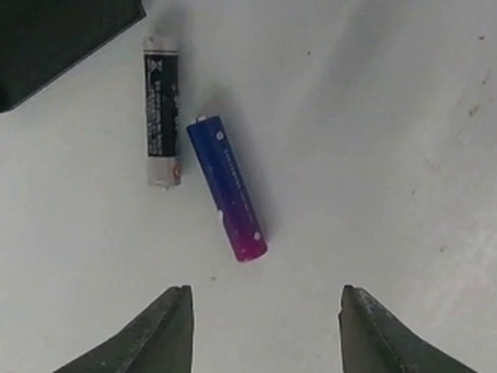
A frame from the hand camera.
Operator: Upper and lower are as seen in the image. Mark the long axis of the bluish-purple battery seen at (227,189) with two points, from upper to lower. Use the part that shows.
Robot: (202,117) and (253,260)
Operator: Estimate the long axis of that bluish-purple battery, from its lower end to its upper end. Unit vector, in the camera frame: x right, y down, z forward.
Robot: (-0.33, -0.94, -0.10)
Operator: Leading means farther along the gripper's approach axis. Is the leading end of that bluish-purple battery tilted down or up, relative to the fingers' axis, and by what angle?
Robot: 50 degrees up
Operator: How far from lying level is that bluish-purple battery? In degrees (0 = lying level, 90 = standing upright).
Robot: 3 degrees
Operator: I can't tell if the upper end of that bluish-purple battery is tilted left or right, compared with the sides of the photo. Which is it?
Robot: left
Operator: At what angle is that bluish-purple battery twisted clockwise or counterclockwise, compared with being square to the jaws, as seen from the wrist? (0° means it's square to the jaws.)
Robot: 24 degrees counterclockwise
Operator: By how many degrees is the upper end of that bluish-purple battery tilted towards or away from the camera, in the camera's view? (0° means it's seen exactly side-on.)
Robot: 6 degrees towards
